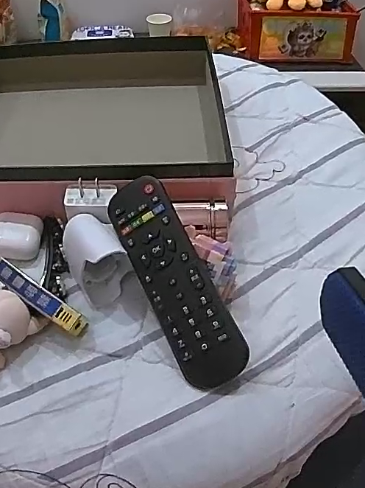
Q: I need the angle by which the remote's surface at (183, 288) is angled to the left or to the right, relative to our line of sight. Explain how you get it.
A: Normal (right, down, forward): [-0.34, -0.16, -0.93]
Result: 20 degrees left.
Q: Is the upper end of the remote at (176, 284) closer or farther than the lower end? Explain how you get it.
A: Ends: upper (127, 183); lower (225, 384)
Axis, lower to upper (right, down, forward): [-0.43, -0.85, 0.30]
Result: Farther.
